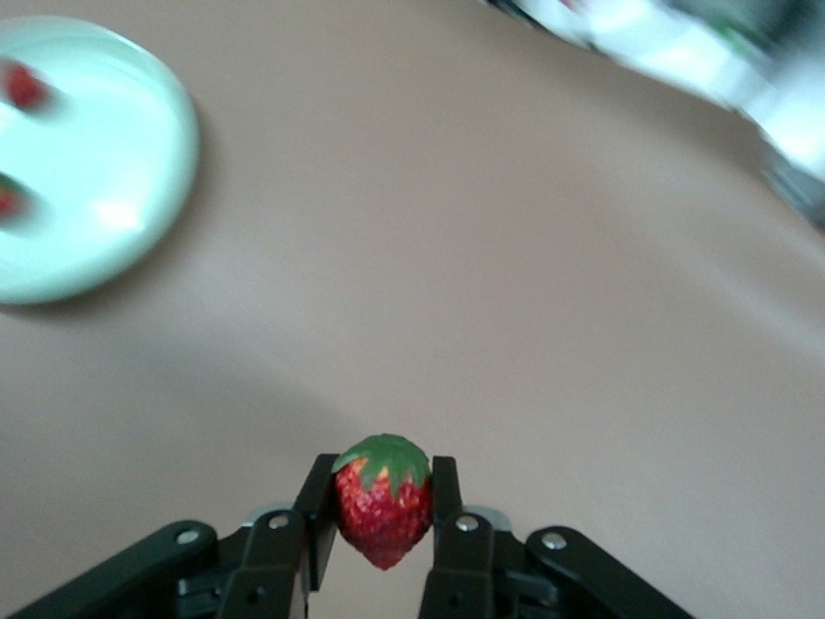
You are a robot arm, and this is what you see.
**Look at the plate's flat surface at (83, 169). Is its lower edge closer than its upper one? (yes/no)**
yes

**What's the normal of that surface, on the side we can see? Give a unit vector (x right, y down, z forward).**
[-0.03, -0.26, -0.97]

